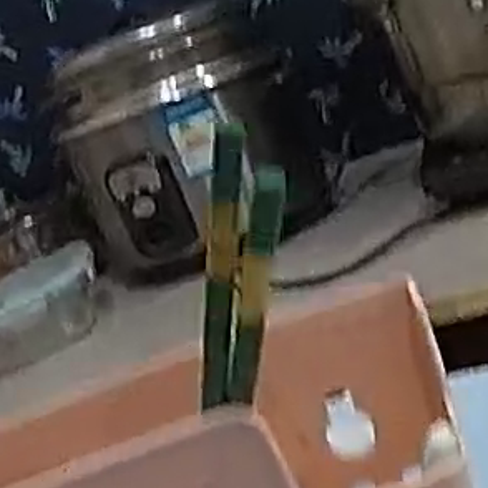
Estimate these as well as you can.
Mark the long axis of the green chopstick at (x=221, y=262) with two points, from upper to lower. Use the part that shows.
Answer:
(x=230, y=118) and (x=214, y=407)
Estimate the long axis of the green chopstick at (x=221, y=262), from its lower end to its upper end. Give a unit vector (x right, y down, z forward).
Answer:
(0.05, -0.95, -0.31)
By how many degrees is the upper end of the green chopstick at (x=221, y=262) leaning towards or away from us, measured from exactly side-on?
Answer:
20° towards.
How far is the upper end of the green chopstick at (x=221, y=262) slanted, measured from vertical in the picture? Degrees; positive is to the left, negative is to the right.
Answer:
-3
